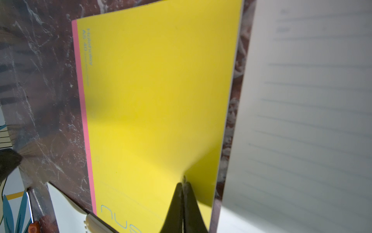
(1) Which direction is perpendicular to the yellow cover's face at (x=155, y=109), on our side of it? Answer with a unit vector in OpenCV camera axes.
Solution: x=-0.44, y=0.21, z=-0.87
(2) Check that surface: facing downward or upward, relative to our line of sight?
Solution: Downward
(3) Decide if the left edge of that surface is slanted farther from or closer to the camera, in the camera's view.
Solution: Farther from the camera
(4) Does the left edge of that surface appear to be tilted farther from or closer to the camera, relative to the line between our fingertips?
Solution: Farther from the camera
